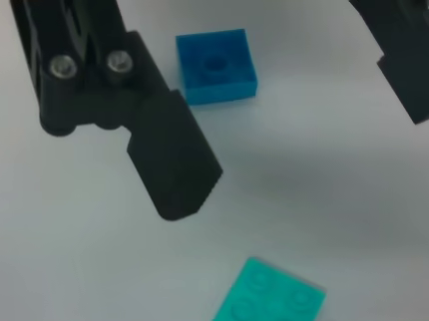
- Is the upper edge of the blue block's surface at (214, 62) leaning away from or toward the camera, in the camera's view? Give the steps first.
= Normal (right, down, forward): (0.08, -0.49, -0.87)
Result: away from the camera
